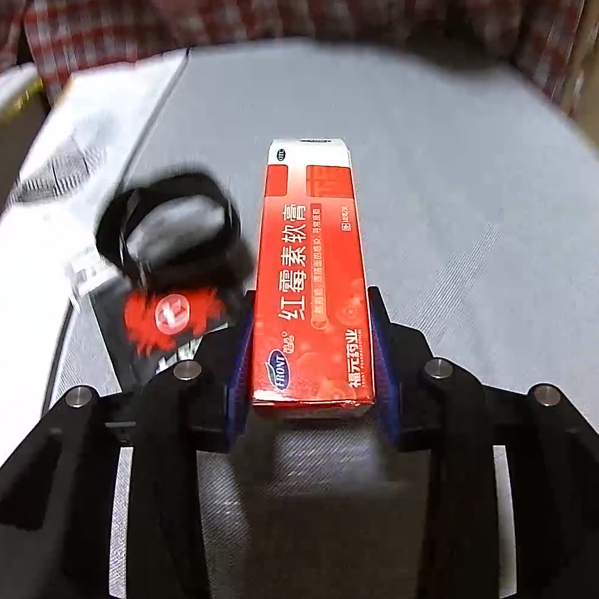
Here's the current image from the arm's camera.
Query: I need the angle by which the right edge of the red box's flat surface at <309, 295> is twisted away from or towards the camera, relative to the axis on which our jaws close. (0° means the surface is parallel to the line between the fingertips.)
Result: away by 1°
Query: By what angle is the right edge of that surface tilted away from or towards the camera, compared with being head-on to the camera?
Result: away by 1°
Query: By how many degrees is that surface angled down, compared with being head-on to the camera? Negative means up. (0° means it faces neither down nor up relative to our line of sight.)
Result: -29
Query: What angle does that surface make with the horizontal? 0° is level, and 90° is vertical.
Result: 4°
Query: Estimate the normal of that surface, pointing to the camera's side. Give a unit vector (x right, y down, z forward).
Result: [0.00, -0.48, -0.88]
